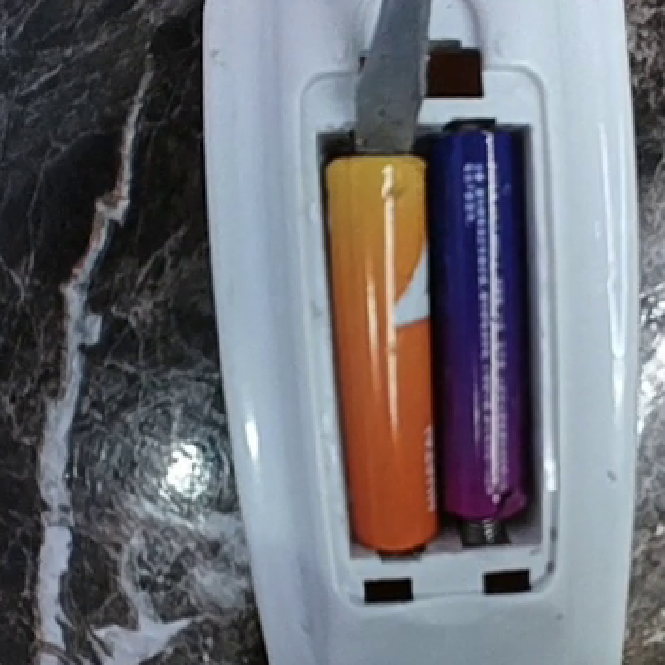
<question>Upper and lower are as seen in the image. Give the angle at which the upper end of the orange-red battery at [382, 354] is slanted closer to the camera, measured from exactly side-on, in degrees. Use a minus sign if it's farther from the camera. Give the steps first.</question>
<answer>Ends: upper [373, 156]; lower [395, 551]
Axis, lower to upper (right, down, forward): (-0.07, -0.99, -0.12)
Result: 10</answer>
